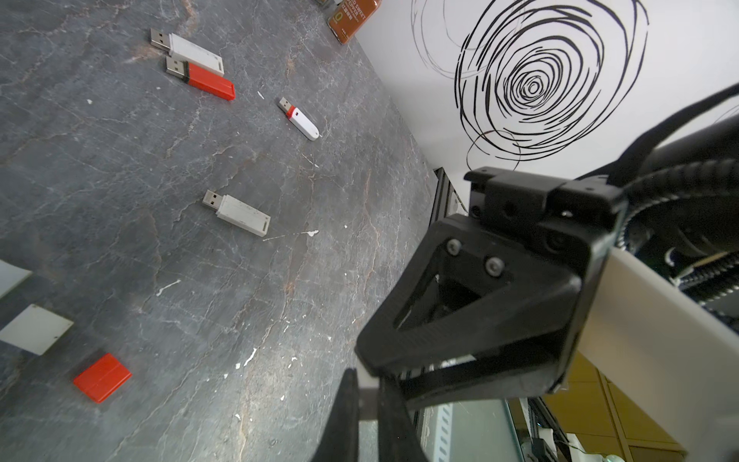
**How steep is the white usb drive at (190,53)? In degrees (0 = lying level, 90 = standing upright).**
4°

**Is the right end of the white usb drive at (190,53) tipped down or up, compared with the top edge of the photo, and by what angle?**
down by 24°

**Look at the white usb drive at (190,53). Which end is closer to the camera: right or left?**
the left end

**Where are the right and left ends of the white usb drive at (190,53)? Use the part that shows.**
(224,68) and (150,35)

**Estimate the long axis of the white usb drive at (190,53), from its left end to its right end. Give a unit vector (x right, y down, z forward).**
x=0.67, y=0.01, z=0.74

